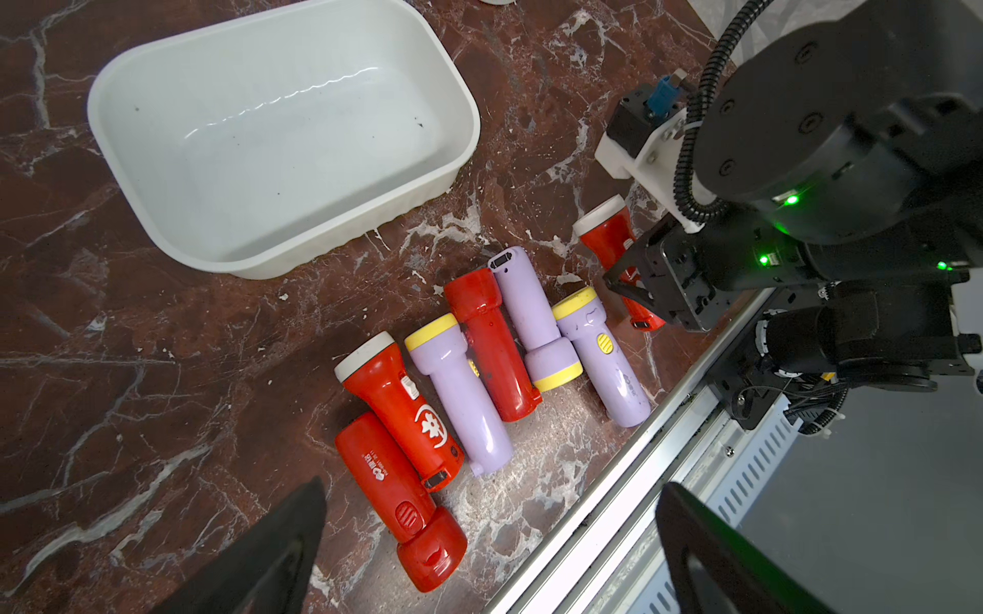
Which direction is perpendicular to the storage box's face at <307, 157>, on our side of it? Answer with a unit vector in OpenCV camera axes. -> (0.25, -0.18, -0.95)
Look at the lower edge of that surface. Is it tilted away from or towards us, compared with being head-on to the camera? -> towards
